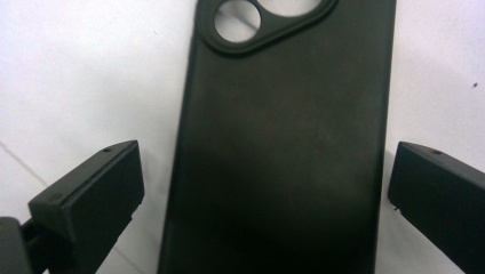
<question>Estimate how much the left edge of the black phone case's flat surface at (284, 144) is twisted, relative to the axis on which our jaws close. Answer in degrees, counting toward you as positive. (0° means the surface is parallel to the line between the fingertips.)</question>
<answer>-4</answer>
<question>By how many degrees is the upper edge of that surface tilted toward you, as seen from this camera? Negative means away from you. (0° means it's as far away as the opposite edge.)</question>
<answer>-2</answer>
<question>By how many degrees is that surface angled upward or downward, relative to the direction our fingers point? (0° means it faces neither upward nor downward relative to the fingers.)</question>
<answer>21 deg upward.</answer>
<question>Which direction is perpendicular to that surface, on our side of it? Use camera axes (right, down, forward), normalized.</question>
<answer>x=-0.06, y=-0.06, z=-1.00</answer>
